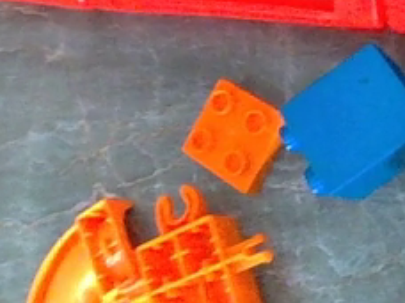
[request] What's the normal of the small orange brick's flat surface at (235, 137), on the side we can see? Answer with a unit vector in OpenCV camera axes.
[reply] (-0.43, -0.10, -0.90)
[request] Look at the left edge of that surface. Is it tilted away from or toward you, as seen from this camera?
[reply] away
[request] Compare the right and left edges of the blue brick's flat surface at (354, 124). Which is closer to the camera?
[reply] right
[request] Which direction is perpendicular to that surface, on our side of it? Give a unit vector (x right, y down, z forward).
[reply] (-0.48, -0.09, -0.87)
